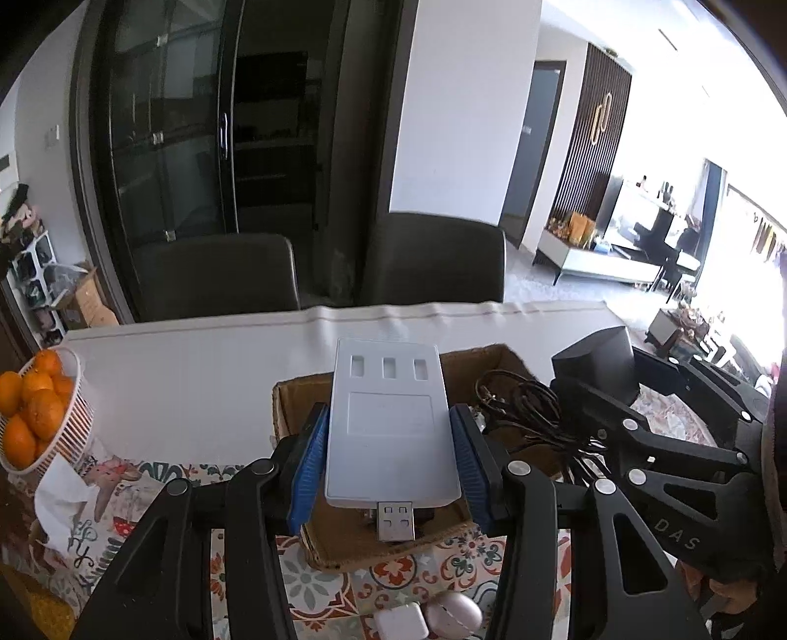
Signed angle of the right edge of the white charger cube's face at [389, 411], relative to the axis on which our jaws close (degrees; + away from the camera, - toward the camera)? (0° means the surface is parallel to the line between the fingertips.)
6
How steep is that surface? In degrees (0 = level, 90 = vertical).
7 degrees.
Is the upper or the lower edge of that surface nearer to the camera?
The lower edge.
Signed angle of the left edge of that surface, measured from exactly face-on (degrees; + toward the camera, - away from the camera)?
8
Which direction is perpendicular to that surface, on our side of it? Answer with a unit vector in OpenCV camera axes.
(0.13, -0.70, -0.71)
